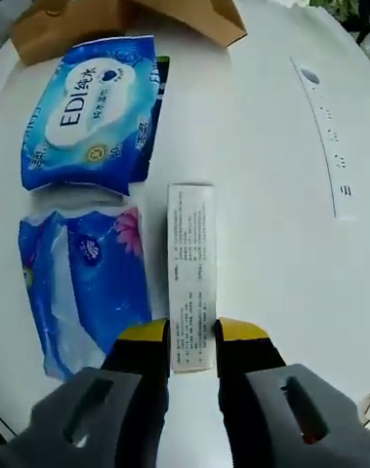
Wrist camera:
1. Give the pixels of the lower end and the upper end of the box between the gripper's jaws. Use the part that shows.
column 193, row 372 and column 191, row 184
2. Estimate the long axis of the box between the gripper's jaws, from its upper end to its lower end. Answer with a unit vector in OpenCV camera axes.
x=0.01, y=0.99, z=-0.13
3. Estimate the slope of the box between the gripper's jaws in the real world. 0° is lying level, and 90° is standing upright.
4°
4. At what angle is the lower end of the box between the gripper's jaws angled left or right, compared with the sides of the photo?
Right by 1°
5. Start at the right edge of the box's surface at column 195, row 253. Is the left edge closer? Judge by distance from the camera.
Yes
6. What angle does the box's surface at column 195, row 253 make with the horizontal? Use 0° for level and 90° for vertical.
5°
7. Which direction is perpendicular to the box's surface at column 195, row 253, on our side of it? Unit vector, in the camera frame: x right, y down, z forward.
x=0.10, y=-0.11, z=-0.99
